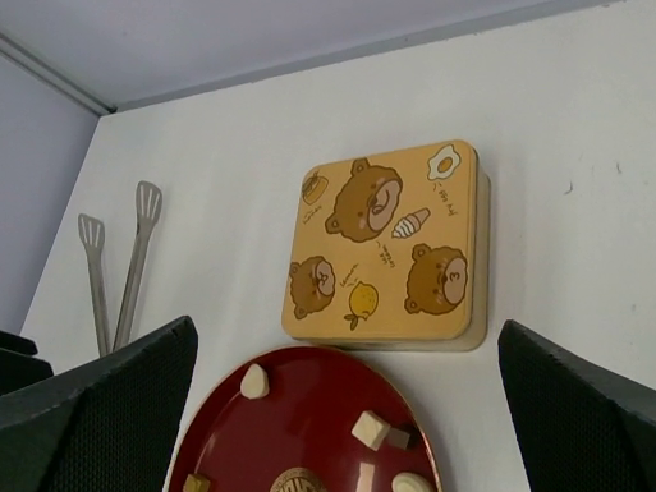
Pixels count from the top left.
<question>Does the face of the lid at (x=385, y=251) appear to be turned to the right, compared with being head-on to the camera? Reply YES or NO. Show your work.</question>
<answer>Normal (right, down, forward): [-0.52, -0.37, -0.77]
Result: NO</answer>
